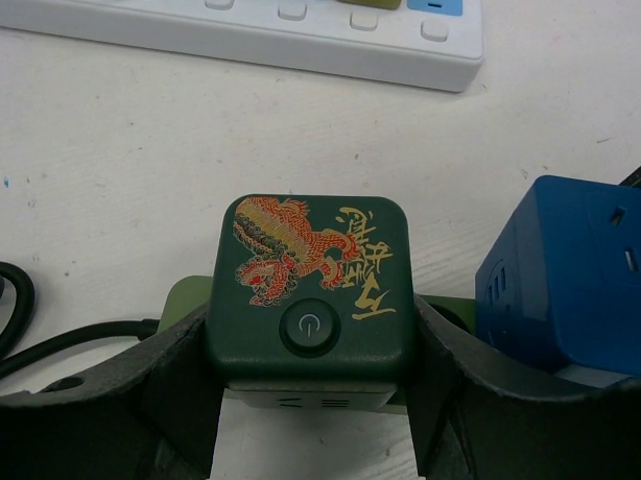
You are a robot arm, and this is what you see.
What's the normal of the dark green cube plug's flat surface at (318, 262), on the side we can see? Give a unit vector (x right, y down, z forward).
(-0.01, -0.45, -0.89)
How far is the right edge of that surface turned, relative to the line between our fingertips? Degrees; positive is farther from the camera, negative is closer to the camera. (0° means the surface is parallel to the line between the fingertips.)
1
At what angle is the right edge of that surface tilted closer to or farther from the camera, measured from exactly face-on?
closer by 1 degree
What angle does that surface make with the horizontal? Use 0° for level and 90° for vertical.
8 degrees
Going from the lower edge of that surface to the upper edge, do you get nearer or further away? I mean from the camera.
further away
